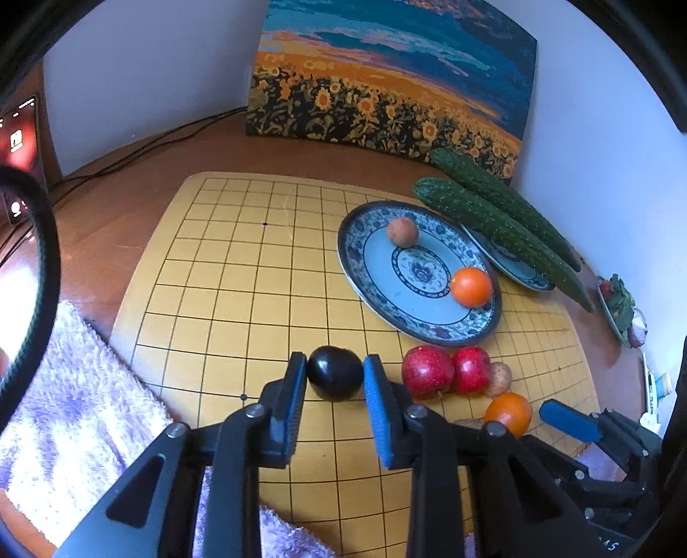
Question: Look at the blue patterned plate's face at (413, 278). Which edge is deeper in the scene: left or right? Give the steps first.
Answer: Normal (right, down, forward): x=0.26, y=-0.61, z=-0.75
Result: right

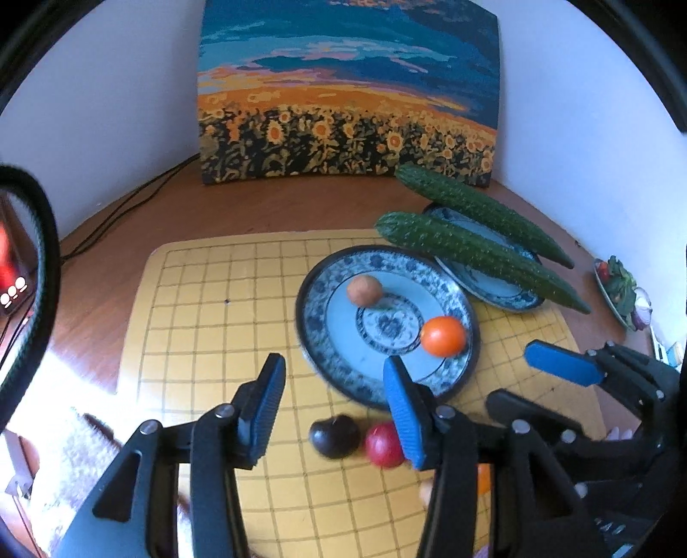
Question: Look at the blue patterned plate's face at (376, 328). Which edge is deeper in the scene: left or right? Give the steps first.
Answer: Normal (right, down, forward): x=0.15, y=-0.64, z=-0.76
Result: right

